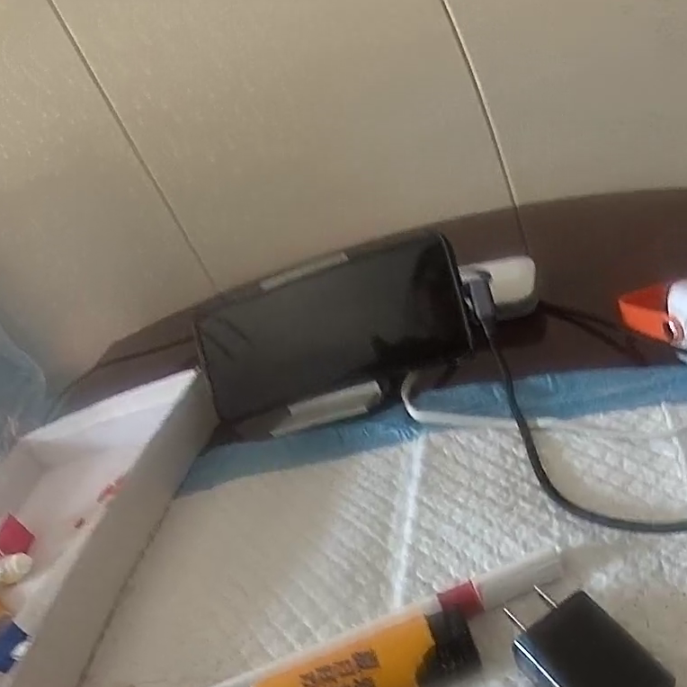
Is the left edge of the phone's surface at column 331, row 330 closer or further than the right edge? Further.
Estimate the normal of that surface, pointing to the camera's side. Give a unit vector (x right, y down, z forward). x=-0.33, y=0.01, z=-0.94
